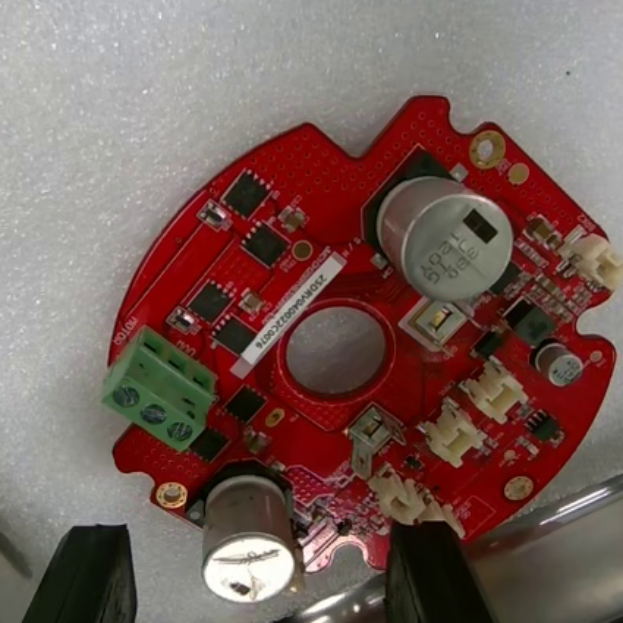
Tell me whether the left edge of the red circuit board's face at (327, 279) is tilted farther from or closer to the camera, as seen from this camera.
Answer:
Closer.
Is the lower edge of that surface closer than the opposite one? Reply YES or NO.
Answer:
NO
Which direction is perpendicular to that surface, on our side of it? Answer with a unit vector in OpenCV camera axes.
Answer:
x=0.14, y=0.39, z=-0.91
